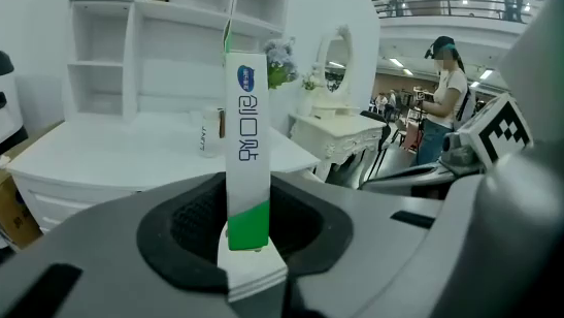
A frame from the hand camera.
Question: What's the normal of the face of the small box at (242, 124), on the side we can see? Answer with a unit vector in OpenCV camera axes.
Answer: x=0.36, y=0.17, z=-0.92

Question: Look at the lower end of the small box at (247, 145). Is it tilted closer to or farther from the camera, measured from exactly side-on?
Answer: Farther

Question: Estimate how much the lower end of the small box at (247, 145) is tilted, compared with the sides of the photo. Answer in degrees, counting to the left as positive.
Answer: -1

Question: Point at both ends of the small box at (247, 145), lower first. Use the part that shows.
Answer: (247, 249) and (244, 51)

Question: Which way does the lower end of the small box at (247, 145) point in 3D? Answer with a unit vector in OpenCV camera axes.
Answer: x=0.01, y=0.98, z=0.20

